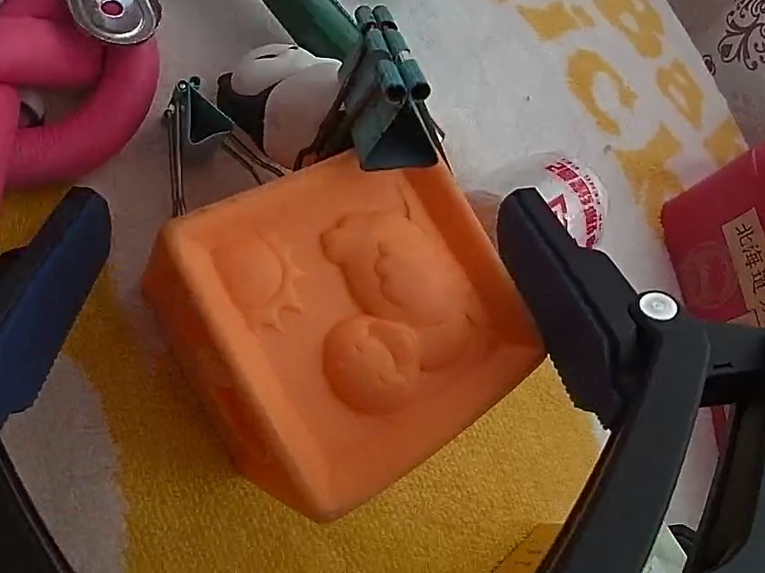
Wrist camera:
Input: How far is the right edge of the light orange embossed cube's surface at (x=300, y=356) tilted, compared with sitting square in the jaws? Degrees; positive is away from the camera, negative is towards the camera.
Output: 15
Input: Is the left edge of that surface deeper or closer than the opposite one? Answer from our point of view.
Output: closer
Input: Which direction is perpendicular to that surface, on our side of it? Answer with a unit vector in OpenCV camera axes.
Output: x=0.40, y=-0.20, z=-0.89
